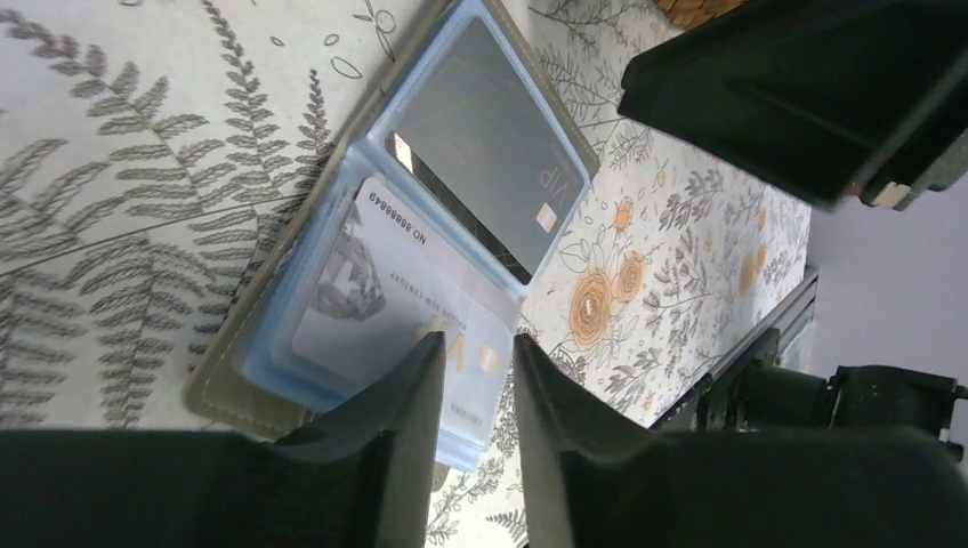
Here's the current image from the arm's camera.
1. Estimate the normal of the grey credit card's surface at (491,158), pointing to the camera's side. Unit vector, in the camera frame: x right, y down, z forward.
x=0.70, y=0.10, z=-0.70
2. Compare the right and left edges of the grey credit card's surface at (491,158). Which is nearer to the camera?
Left.
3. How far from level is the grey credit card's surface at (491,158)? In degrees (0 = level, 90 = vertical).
3 degrees.
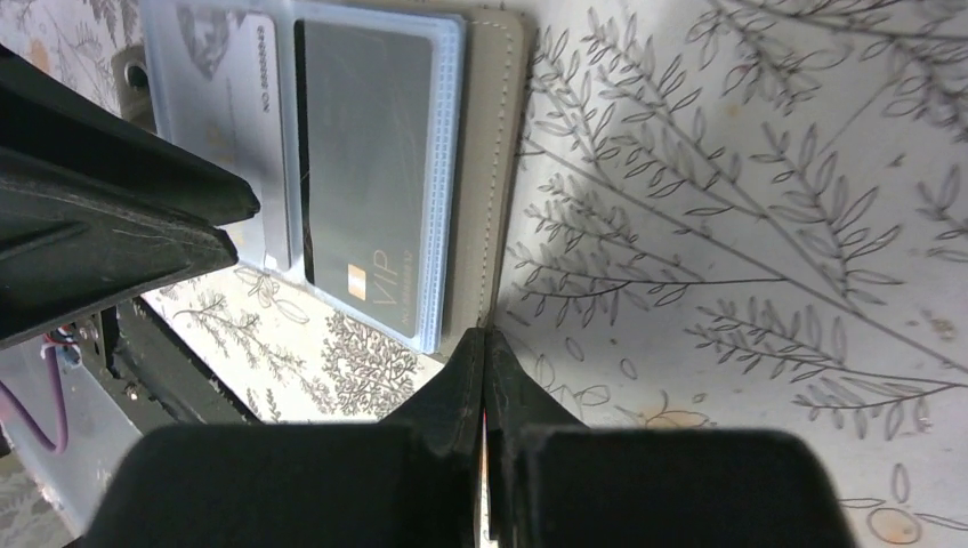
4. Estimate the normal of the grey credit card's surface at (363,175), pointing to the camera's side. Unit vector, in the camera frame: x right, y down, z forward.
x=-0.54, y=0.31, z=-0.78
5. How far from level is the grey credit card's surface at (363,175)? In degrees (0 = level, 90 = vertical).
1 degree.
